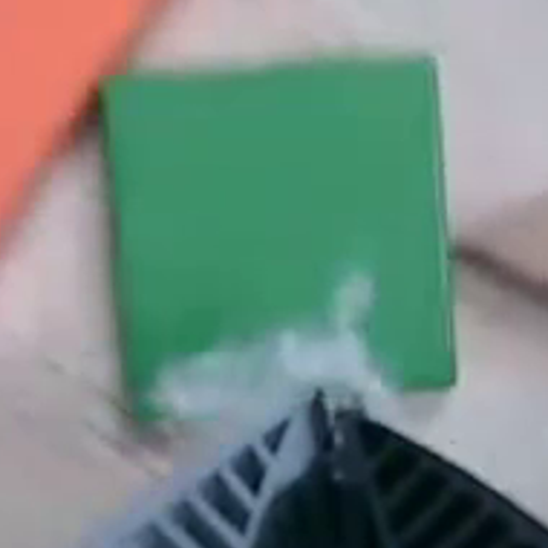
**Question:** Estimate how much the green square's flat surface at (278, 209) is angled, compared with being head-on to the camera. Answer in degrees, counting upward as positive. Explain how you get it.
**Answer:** Normal (right, down, forward): (-0.11, 0.06, -0.99)
Result: -1

